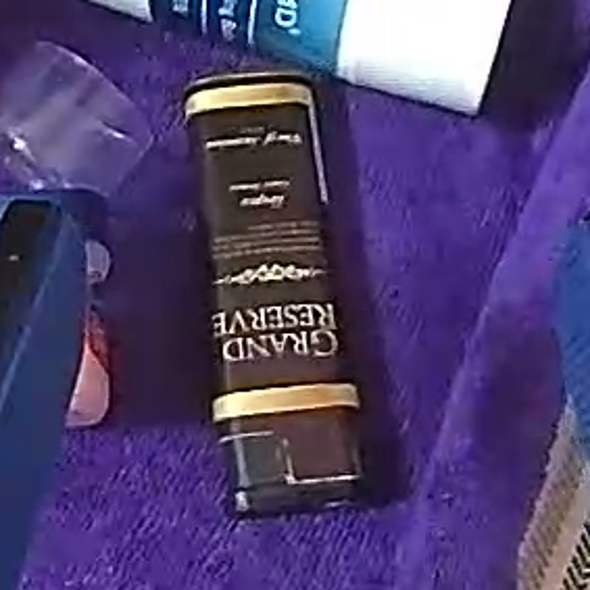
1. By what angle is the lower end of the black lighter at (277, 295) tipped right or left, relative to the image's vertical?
5 degrees right
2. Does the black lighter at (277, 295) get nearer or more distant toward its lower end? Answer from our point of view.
nearer
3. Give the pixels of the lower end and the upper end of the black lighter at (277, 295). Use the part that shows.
(297, 515) and (258, 72)
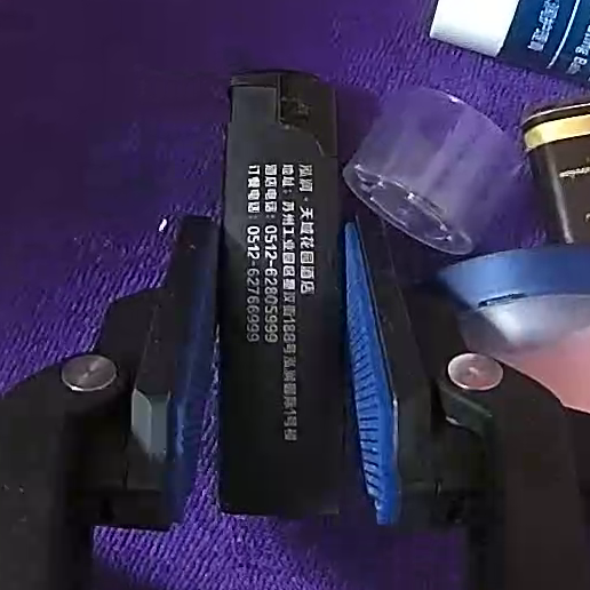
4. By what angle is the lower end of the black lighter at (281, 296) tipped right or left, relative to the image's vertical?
2 degrees right
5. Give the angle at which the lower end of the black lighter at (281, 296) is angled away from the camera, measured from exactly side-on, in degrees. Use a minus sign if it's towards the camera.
-5
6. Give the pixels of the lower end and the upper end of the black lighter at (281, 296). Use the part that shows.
(289, 518) and (273, 72)
